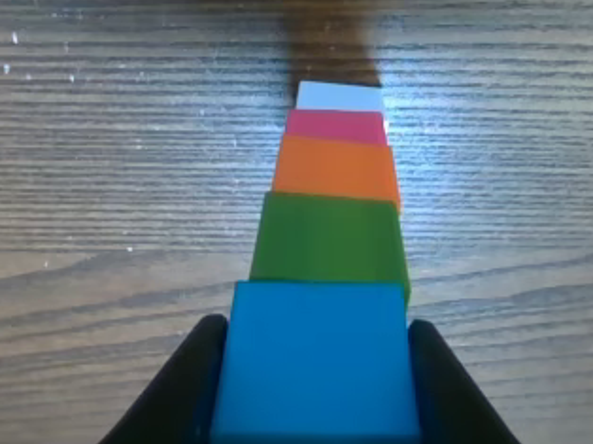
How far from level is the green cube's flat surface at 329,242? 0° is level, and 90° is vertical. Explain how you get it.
Normal (right, down, forward): (0.02, -0.82, -0.57)
Up: (-0.05, 0.52, -0.85)
Result: 87 degrees
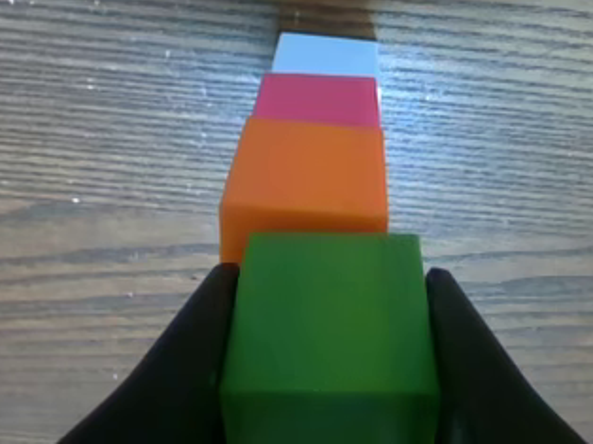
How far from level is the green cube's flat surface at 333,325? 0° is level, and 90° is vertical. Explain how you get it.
Normal (right, down, forward): (-0.03, -0.58, -0.81)
Up: (-0.06, 0.63, -0.77)
Result: 75 degrees
